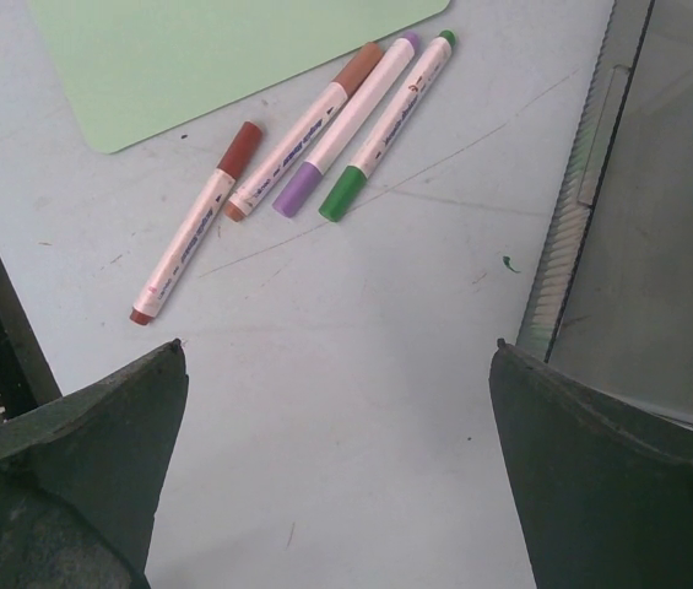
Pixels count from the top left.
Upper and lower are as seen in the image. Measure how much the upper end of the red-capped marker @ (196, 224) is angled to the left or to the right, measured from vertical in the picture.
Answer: 31° right
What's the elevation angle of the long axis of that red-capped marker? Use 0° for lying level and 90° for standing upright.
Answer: 1°
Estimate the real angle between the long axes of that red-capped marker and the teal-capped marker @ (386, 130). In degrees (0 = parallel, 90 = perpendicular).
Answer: 4°
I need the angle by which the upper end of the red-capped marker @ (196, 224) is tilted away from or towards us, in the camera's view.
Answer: 2° away
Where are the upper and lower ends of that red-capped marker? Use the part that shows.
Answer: (256, 125) and (137, 323)
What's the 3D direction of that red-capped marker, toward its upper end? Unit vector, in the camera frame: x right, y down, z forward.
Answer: (0.50, -0.86, 0.06)
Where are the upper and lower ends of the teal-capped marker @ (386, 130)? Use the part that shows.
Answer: (452, 32) and (326, 218)
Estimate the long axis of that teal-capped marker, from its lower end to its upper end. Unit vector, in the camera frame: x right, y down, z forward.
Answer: (0.56, -0.83, 0.03)
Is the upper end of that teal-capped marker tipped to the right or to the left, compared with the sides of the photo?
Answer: Right
